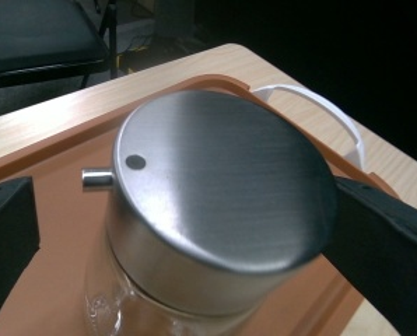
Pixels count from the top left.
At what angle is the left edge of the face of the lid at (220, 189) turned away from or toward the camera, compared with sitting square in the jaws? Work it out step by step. Normal (right, down, forward): x=0.28, y=-0.62, z=-0.73
Line between the fingertips: x=0.98, y=0.00, z=0.20
Result: Toward by 7 degrees.
